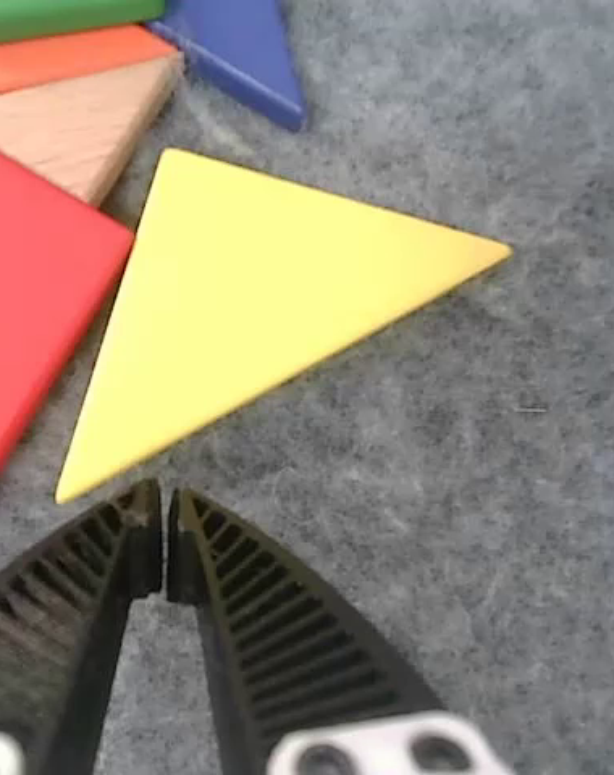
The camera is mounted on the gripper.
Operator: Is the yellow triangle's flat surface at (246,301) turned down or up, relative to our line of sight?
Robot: up
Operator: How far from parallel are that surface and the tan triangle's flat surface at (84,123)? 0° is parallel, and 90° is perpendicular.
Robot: 7 deg
